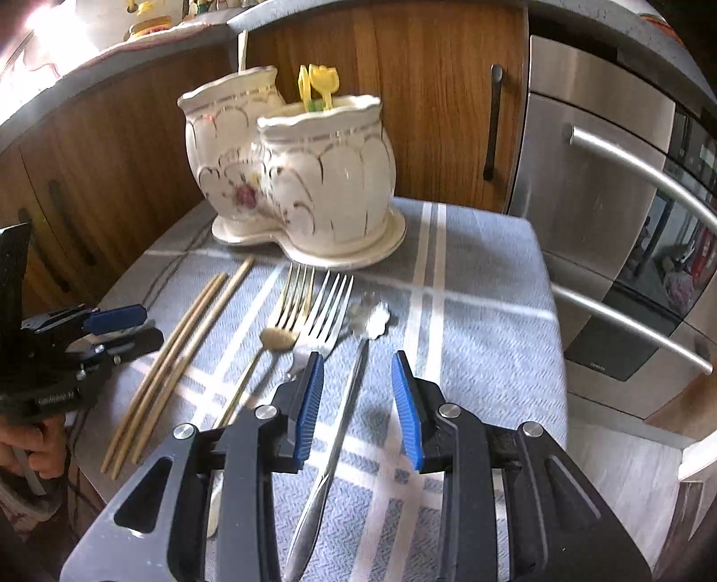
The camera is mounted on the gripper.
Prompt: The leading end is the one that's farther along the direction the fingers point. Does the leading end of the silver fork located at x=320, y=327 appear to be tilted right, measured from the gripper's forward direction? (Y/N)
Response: Y

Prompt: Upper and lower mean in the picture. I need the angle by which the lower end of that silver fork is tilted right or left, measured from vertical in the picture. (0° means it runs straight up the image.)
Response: 32° left

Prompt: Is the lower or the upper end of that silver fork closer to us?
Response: lower

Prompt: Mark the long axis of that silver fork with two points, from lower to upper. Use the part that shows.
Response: x=288, y=379 and x=352, y=276

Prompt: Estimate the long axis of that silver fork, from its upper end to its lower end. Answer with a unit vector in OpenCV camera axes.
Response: (-0.43, 0.73, -0.52)

